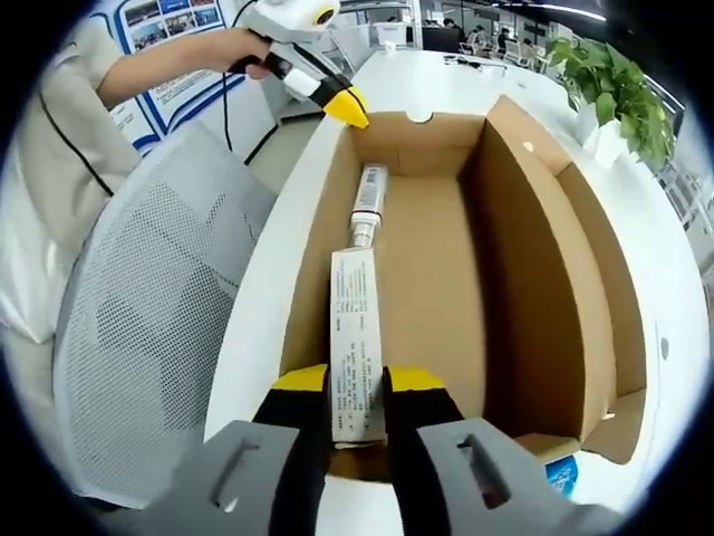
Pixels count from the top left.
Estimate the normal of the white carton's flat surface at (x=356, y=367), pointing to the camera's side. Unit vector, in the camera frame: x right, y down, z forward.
x=-0.12, y=-0.53, z=-0.84
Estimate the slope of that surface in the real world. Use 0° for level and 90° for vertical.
2 degrees
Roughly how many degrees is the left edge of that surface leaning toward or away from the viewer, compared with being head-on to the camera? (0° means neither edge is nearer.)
7 degrees away
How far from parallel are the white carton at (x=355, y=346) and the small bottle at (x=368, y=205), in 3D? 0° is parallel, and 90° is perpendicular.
13 degrees
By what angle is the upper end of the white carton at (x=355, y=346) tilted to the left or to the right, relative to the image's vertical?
0 degrees
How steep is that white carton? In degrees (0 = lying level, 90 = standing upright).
1 degree
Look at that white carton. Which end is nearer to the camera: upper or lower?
lower
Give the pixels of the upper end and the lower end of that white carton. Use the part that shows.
(x=354, y=248) and (x=356, y=442)
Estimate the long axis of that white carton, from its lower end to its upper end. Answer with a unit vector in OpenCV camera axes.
x=-0.01, y=-0.85, z=0.53
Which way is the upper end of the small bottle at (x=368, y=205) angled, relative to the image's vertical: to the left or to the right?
right
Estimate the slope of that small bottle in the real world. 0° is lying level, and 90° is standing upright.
3 degrees
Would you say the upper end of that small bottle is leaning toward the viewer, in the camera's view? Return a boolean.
false
